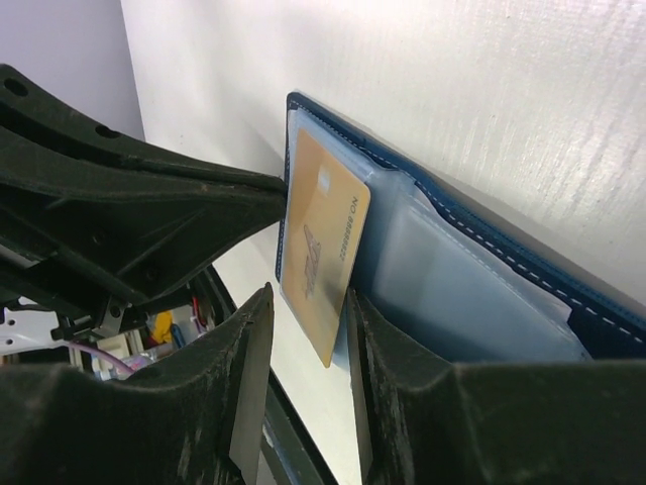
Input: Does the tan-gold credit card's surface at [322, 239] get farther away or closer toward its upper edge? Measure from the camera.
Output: closer
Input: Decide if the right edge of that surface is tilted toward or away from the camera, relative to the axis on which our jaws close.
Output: toward
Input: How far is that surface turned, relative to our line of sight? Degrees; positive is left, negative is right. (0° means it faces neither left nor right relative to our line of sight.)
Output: 61
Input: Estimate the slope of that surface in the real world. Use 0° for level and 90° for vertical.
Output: 3 degrees
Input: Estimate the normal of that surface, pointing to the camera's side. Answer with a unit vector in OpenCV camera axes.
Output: (-0.86, 0.19, -0.48)
